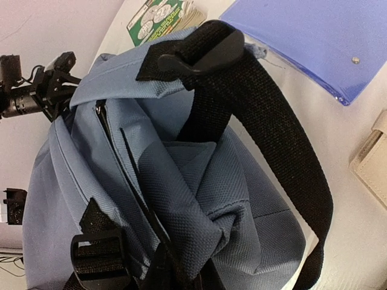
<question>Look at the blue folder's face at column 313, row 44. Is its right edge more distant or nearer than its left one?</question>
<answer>nearer</answer>
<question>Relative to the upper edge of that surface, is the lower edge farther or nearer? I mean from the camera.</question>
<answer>nearer</answer>
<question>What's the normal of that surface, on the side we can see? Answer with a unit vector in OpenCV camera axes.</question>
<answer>x=-0.63, y=-0.27, z=-0.73</answer>
